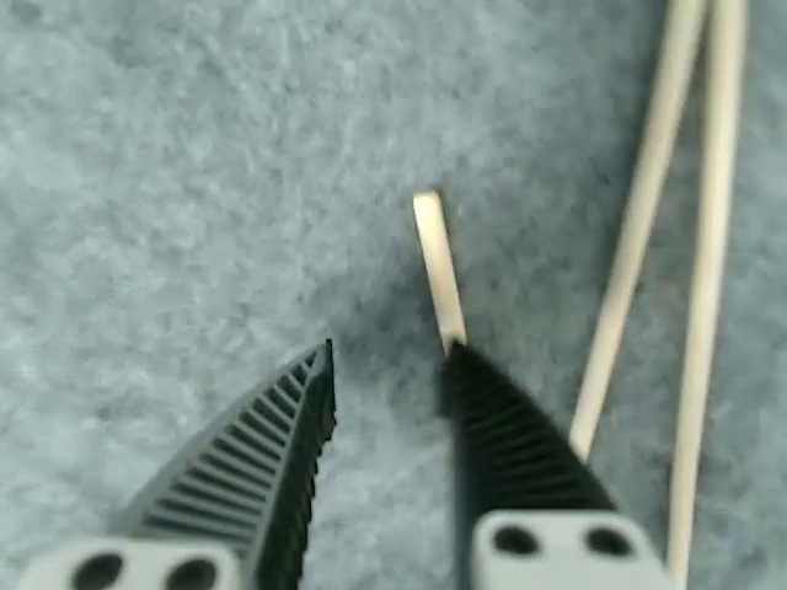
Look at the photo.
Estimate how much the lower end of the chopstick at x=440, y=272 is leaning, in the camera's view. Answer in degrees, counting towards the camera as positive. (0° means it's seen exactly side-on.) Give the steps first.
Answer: Ends: lower x=456, y=352; upper x=425, y=192
Axis, upper to lower (right, down, forward): [0.21, 0.91, 0.36]
Result: -21
